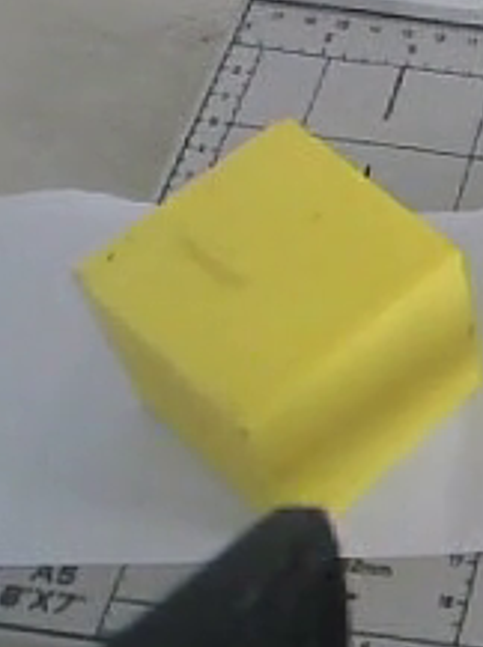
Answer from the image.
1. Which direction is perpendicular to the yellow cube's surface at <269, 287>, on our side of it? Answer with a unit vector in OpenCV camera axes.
(-0.21, -0.53, -0.82)
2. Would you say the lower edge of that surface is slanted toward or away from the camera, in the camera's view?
Toward
